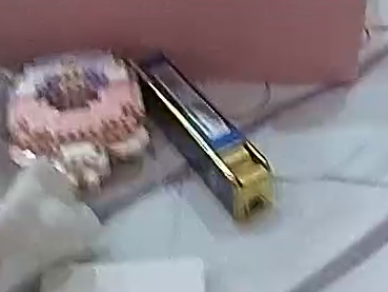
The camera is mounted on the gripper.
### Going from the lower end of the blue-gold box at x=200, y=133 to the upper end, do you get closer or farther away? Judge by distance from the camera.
farther away

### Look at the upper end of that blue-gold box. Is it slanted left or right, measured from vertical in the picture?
left

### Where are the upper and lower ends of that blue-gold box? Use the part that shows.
x=136, y=57 and x=263, y=210

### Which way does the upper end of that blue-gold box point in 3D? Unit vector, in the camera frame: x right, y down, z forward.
x=-0.51, y=-0.63, z=0.58

